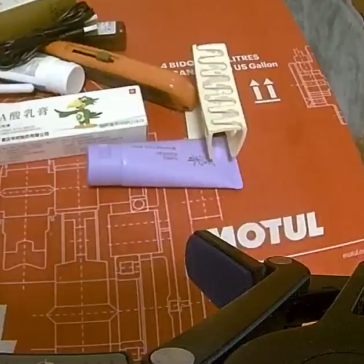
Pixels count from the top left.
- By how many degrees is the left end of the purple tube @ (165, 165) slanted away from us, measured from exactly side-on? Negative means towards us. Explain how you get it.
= Ends: left (87, 164); right (243, 166)
Axis, right to left (right, down, forward): (-0.95, -0.01, -0.31)
Result: -16
